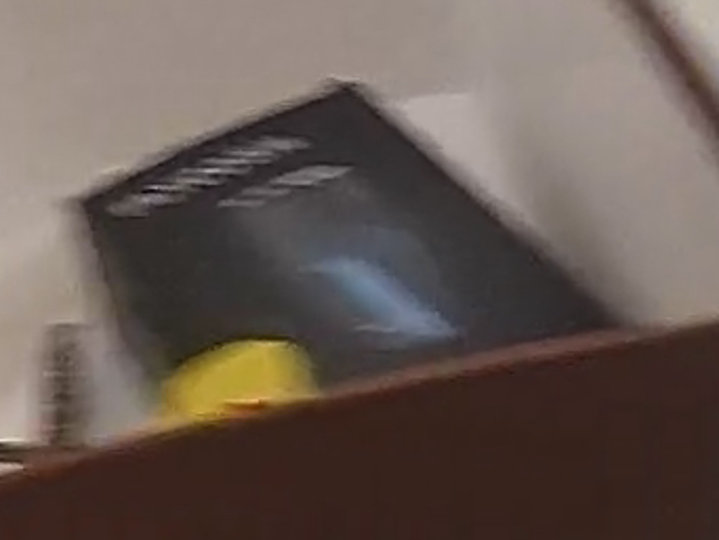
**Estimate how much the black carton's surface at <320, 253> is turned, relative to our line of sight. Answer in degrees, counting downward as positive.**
-51

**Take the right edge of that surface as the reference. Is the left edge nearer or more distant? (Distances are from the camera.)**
More distant.

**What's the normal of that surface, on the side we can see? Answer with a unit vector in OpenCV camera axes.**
(-0.12, -0.77, -0.63)

